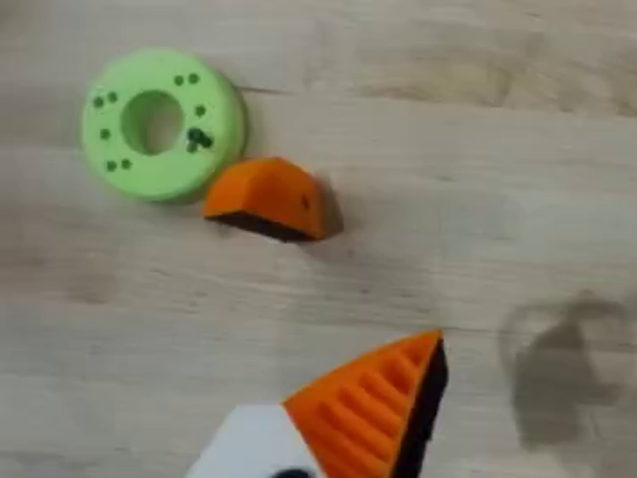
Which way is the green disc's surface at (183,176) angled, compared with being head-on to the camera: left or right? left
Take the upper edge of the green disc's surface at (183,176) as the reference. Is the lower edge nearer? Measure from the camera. yes
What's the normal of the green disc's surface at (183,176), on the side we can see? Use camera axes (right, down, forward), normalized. (-0.41, -0.13, -0.90)
